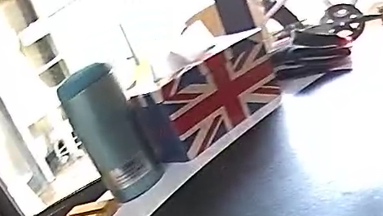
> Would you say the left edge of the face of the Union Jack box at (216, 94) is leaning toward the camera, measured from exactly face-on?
Yes.
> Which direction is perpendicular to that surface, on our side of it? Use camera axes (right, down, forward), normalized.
x=0.56, y=-0.05, z=-0.83
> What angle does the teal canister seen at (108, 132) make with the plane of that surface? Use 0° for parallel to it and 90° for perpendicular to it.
0 deg.
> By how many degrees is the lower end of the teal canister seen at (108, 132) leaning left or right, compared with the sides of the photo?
25 deg right.
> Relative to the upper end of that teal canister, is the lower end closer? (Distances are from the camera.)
No.
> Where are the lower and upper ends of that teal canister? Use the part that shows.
(139, 195) and (80, 68)
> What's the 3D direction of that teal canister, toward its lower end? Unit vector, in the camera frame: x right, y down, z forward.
x=0.38, y=0.90, z=0.21
